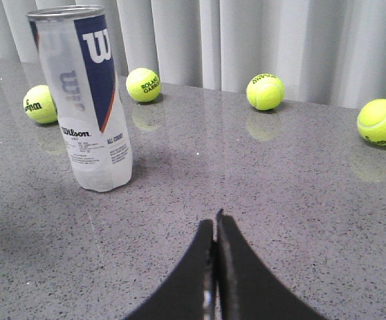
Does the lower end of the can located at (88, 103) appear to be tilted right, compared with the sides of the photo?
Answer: Yes.
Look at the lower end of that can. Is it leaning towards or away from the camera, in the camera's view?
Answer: Away.
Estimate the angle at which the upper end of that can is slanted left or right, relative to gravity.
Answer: 0 degrees.
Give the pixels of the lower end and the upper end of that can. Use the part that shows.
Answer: (108, 190) and (65, 6)
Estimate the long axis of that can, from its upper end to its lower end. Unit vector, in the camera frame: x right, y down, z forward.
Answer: x=0.02, y=0.79, z=0.61
